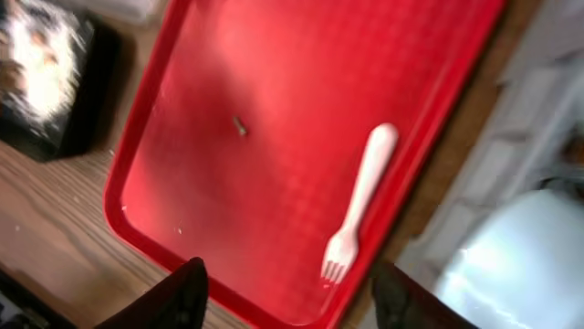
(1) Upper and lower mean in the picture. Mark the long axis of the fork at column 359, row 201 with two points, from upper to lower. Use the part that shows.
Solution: column 388, row 123 and column 330, row 282
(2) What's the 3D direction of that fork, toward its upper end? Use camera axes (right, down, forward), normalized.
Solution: [0.32, -0.94, -0.09]
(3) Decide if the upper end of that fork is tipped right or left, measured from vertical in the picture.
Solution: Right.
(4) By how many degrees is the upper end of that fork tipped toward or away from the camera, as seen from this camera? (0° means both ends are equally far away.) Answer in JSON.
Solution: {"direction": "toward", "degrees": 8}
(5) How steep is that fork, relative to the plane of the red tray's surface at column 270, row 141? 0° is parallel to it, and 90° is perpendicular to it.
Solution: 1°.
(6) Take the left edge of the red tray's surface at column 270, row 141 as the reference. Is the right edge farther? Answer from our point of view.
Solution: No.
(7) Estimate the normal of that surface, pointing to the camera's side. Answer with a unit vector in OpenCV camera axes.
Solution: [-0.27, 0.02, -0.96]
